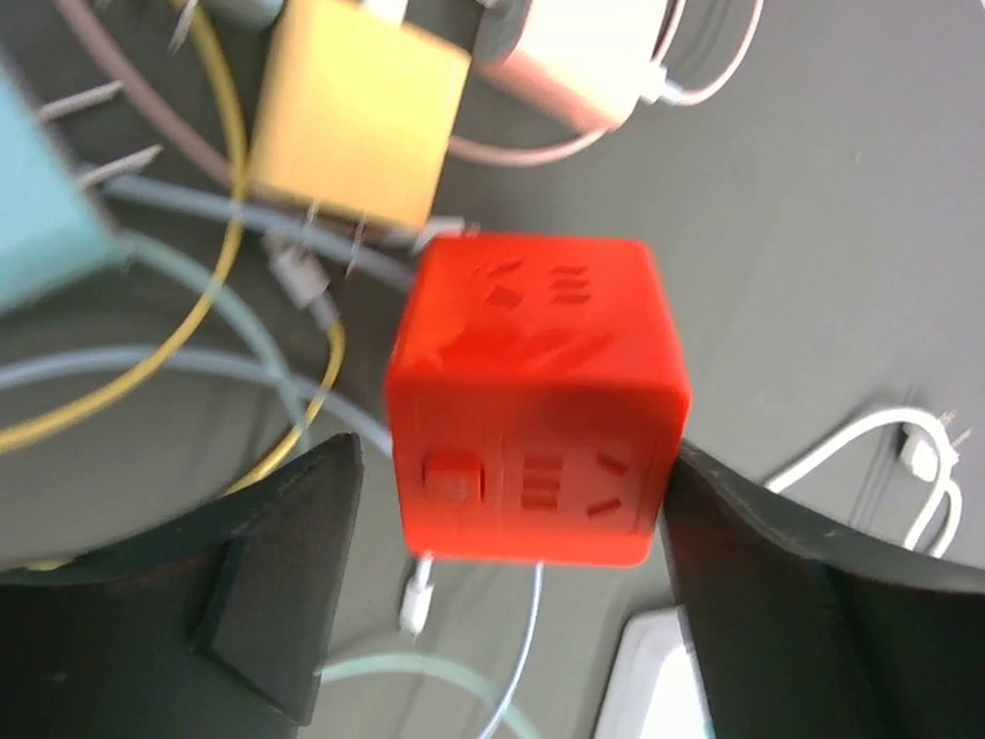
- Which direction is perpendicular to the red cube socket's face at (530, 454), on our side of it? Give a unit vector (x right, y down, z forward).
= (-0.02, 0.59, -0.81)
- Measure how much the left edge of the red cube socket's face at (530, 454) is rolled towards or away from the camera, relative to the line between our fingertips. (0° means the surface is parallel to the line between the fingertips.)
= 0°
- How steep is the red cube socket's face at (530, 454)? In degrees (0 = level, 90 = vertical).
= 37°
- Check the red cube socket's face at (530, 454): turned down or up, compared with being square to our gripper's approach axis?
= up
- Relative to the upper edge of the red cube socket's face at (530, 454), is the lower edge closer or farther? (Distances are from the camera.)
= farther
